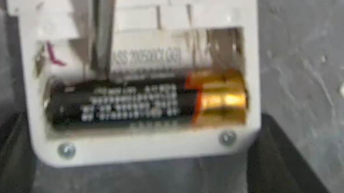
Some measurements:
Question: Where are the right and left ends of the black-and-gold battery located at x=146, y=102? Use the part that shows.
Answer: x=247, y=100 and x=46, y=105

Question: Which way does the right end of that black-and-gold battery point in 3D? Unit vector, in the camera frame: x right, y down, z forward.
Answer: [1.00, -0.04, 0.07]

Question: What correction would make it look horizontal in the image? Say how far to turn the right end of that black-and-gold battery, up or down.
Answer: turn it 1° down

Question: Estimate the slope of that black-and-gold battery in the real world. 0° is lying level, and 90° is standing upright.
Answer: 1°

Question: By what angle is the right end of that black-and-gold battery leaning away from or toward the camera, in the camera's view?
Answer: 1° away

